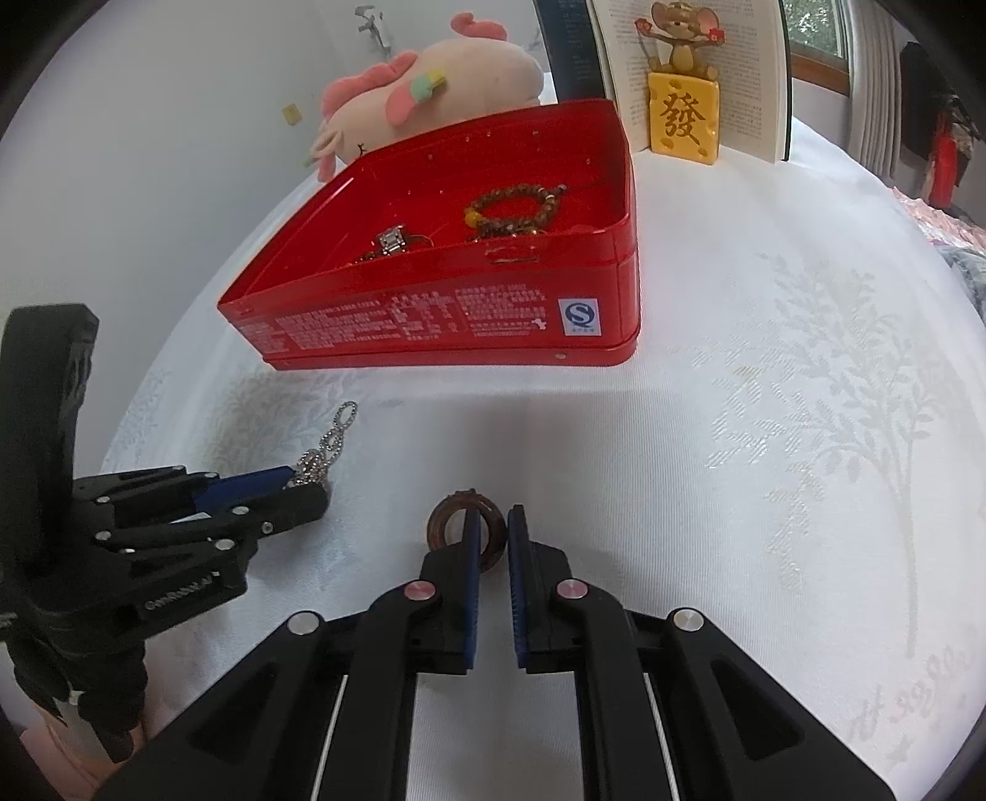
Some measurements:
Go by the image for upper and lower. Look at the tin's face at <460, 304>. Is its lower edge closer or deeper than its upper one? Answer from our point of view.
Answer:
Deeper
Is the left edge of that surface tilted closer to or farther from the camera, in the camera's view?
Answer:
Farther from the camera
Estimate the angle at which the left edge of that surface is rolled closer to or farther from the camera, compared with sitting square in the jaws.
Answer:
Farther from the camera by 13 degrees
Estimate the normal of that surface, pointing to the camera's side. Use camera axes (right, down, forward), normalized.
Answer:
(-0.23, 0.82, -0.52)
